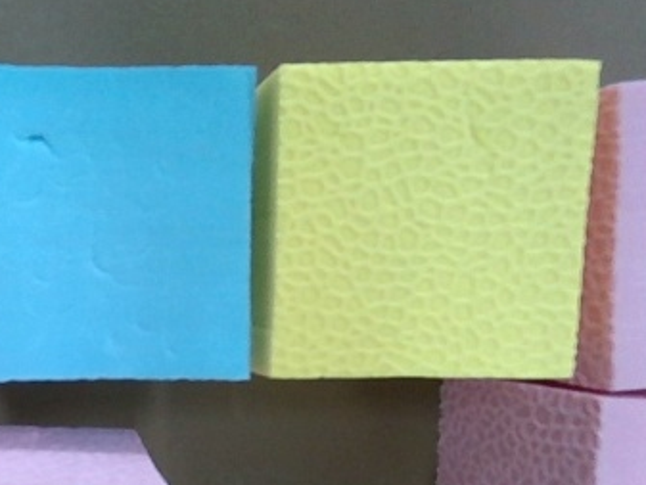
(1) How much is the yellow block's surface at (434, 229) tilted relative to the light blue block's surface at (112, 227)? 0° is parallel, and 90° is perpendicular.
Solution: 2 degrees
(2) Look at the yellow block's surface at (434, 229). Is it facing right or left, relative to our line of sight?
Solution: right
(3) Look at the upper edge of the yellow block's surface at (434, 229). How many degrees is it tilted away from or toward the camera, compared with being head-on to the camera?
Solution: 3 degrees away
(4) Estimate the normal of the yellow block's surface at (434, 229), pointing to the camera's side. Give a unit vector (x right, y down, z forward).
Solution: x=0.35, y=-0.04, z=-0.93
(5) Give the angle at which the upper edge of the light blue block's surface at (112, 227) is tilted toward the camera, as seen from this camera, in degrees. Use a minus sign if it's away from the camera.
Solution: -6
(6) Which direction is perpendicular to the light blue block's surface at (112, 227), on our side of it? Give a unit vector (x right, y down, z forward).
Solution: x=0.36, y=-0.07, z=-0.93
